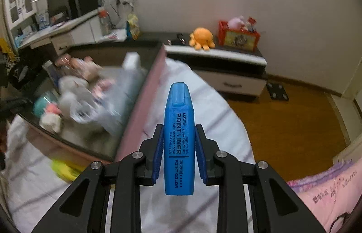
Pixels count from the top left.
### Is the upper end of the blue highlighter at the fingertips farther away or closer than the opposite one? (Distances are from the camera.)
farther away

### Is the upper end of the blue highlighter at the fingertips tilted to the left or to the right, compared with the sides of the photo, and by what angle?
left by 1 degree

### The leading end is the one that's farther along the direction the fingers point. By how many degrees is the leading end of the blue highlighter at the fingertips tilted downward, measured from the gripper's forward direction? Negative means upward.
-42

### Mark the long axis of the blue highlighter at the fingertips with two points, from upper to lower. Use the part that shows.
x=179, y=82 and x=180, y=195

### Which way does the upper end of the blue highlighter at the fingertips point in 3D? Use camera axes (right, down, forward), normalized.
x=-0.01, y=-0.92, z=0.40

